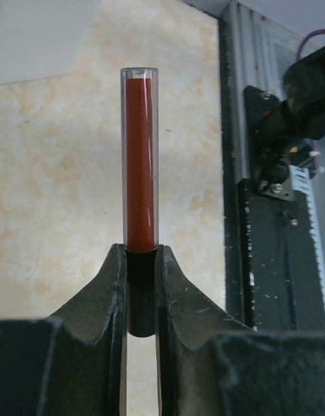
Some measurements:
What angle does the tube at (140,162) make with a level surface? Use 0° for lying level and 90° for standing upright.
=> 35 degrees.
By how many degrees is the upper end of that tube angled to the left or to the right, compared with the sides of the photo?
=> 0 degrees.
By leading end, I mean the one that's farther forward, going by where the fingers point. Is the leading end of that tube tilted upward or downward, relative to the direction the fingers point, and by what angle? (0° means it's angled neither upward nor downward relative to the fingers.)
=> Up by 54 degrees.
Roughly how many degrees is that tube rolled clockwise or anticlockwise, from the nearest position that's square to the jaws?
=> 0 degrees.
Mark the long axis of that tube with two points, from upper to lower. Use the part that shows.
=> (140,67) and (140,252)
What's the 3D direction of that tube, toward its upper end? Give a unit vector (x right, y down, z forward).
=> [0.02, -0.97, -0.23]
